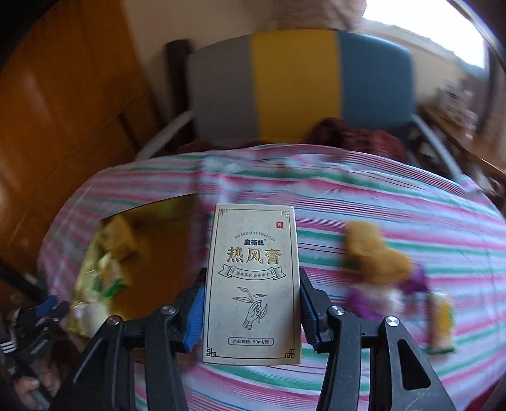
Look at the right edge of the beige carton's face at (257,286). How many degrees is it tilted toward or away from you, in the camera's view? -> Away by 2 degrees.
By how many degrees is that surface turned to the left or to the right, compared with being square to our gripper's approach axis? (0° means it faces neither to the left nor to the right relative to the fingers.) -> 0 degrees.
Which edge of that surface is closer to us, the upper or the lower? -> Lower.
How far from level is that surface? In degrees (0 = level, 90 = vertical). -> 13 degrees.
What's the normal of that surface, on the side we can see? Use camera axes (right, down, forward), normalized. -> (0.01, -0.57, -0.82)
